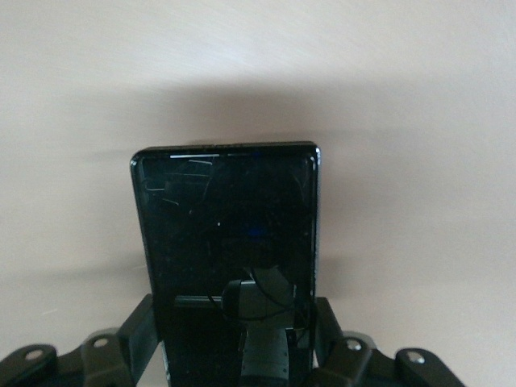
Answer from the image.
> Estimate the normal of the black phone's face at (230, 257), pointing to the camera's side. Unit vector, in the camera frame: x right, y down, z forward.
x=-0.04, y=0.26, z=-0.96
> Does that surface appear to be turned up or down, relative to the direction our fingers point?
Down.
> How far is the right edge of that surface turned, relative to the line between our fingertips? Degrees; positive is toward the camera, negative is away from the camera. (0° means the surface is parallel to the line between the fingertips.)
3
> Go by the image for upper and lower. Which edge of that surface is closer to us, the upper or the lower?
Upper.
